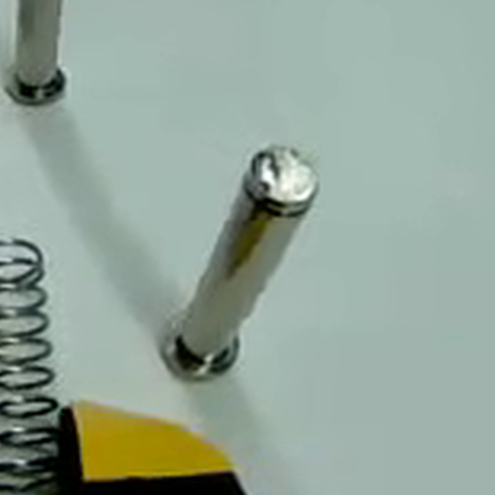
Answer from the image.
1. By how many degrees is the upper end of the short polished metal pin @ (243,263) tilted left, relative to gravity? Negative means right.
0
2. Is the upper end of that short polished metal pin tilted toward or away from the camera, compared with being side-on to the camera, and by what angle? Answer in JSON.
{"direction": "toward", "degrees": 54}
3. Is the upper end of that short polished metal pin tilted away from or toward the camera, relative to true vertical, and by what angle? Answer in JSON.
{"direction": "away", "degrees": 1}
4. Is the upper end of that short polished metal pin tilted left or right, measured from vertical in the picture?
right
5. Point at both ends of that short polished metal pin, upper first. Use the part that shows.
(294,150) and (185,374)
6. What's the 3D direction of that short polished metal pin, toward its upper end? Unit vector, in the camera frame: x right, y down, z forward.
x=0.27, y=-0.59, z=-0.76
